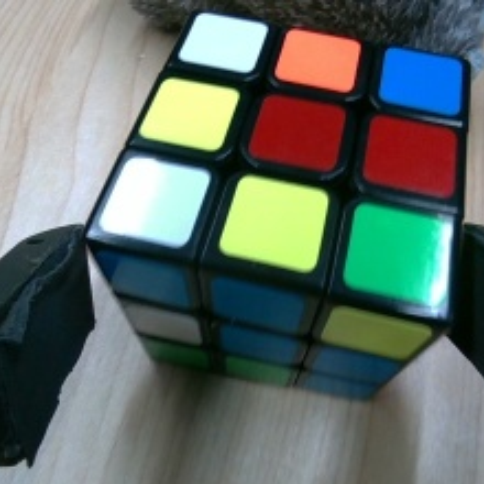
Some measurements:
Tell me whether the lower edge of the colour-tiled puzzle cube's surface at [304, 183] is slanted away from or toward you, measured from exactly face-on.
toward
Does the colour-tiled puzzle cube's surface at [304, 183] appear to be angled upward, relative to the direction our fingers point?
yes
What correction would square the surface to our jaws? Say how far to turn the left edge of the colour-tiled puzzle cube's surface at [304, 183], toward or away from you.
0°
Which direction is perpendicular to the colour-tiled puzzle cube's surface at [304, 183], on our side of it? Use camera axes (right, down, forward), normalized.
[0.00, -0.48, -0.88]
